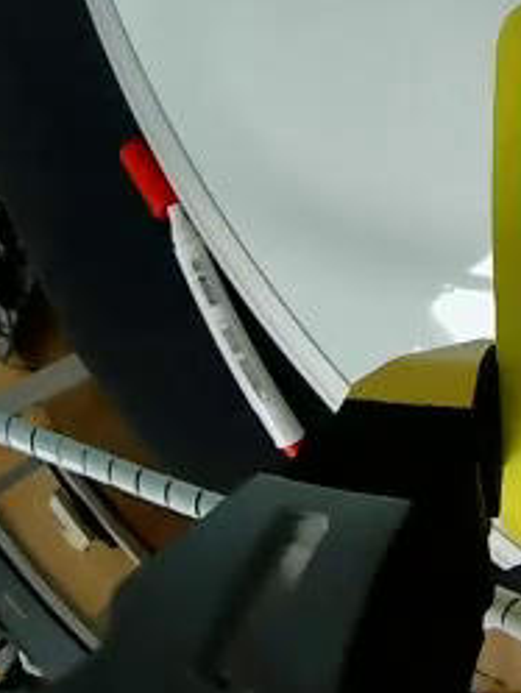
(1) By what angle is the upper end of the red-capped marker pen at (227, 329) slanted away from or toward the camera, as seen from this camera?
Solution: 4° toward
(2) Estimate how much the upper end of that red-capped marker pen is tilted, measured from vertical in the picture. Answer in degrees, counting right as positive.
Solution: -27
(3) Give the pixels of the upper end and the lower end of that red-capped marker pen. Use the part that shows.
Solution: (173, 203) and (295, 448)
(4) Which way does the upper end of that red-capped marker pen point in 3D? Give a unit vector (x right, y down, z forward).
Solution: x=-0.45, y=-0.89, z=-0.12
